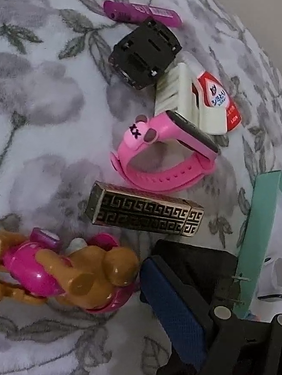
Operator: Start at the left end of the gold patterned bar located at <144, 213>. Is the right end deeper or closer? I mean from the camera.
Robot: deeper
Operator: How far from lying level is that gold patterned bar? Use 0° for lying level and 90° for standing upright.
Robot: 0 deg
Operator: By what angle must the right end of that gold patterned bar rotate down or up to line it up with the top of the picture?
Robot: turn it up by 10 deg
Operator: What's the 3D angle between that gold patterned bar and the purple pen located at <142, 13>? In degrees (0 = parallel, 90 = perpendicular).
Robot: 25 deg
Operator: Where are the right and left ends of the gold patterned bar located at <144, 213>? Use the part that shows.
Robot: <201, 222> and <86, 202>
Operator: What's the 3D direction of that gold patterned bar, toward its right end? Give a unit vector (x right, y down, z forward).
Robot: [0.81, 0.18, 0.56]
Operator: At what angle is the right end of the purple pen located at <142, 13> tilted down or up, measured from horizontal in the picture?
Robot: down by 6 deg
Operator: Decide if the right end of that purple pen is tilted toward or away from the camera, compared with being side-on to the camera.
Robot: away from the camera
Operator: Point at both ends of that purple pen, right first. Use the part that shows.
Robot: <182, 19> and <102, 11>
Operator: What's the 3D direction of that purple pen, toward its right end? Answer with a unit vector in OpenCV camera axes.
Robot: [0.79, -0.26, 0.56]
